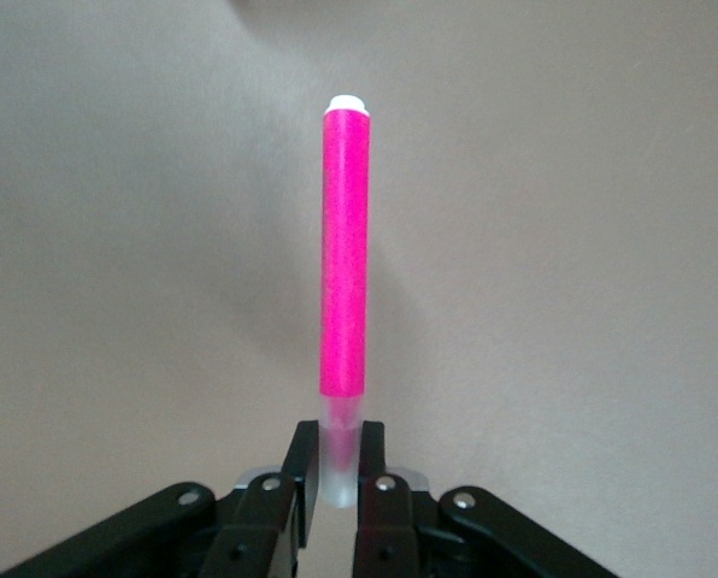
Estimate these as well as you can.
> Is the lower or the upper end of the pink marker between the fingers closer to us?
the upper end
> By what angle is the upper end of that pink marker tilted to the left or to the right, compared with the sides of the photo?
to the right by 1 degree
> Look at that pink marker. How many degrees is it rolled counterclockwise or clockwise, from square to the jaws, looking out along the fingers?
clockwise by 3 degrees
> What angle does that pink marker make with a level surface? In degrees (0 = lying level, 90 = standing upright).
13 degrees
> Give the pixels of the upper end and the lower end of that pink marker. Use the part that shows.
(x=348, y=95) and (x=340, y=506)
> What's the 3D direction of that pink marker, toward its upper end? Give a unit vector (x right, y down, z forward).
[0.02, -0.98, -0.17]
